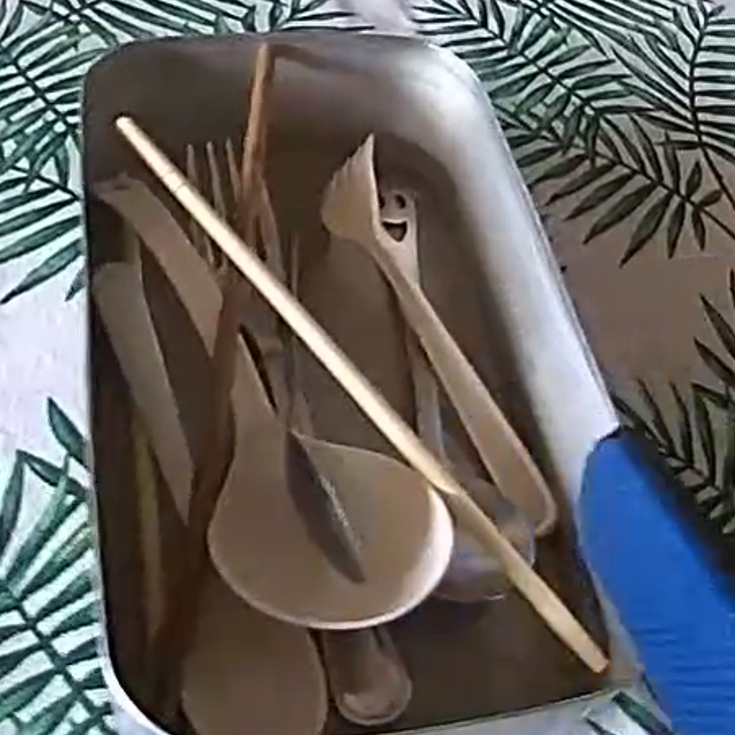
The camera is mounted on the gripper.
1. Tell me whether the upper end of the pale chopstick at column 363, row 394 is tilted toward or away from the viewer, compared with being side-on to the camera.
Away
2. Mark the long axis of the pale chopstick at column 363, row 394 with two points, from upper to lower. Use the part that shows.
column 118, row 116 and column 607, row 667
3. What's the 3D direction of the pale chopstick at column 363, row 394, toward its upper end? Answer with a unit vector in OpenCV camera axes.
[-0.66, -0.73, 0.18]
